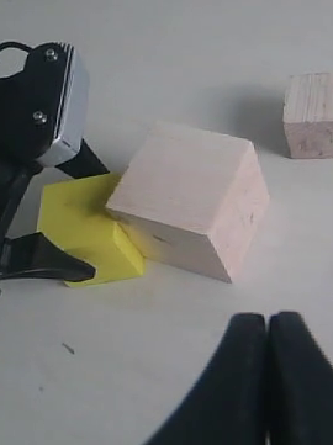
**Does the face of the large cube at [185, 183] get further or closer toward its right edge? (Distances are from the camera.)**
closer

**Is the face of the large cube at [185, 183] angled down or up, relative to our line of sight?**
up

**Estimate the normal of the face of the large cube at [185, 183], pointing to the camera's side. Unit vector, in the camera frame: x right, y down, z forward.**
[-0.31, -0.49, -0.82]

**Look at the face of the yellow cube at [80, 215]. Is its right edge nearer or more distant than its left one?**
nearer

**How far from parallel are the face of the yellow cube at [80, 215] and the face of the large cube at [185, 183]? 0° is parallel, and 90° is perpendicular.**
2°

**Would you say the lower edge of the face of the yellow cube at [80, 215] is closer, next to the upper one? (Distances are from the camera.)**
yes

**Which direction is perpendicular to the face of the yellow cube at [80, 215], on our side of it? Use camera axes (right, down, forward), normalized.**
[-0.34, -0.49, -0.80]

